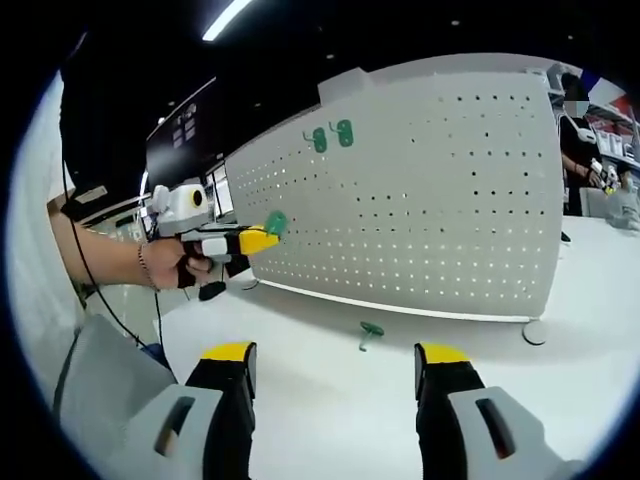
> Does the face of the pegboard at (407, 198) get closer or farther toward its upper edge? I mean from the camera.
Closer.
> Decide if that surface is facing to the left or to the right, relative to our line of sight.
Left.
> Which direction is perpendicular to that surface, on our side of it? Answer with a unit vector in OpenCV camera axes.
x=-0.60, y=0.33, z=-0.73
